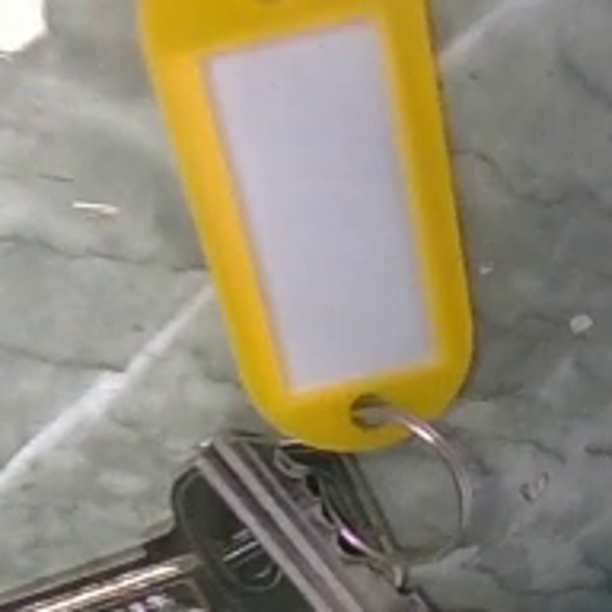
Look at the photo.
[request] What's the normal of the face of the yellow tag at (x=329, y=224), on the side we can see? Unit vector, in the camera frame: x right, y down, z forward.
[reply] [0.03, 0.41, -0.91]
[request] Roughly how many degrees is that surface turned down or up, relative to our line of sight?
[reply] 21° down
